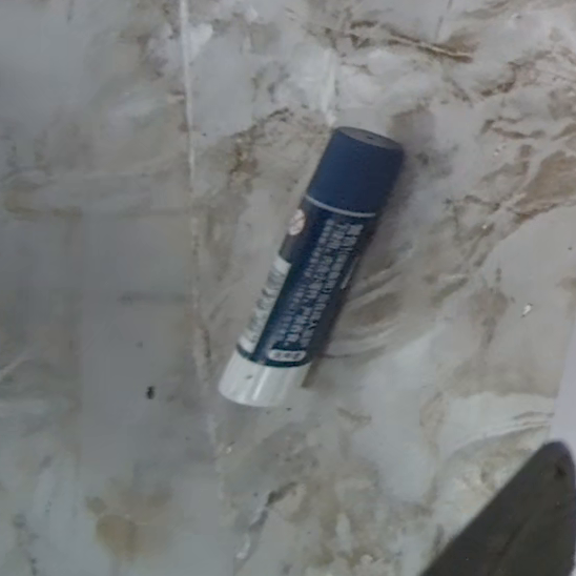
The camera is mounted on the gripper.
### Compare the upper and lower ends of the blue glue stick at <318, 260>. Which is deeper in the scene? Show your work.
Ends: upper <374, 133>; lower <255, 406>
Axis, lower to upper (right, down, forward): [0.29, -0.90, -0.34]
Result: Lower.

